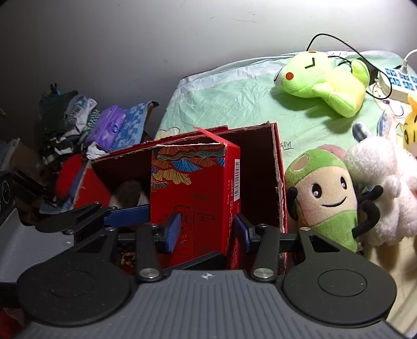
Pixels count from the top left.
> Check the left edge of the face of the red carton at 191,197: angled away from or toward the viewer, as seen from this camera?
Away from the viewer
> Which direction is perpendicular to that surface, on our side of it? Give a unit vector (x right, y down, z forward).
(-0.53, -0.02, -0.85)
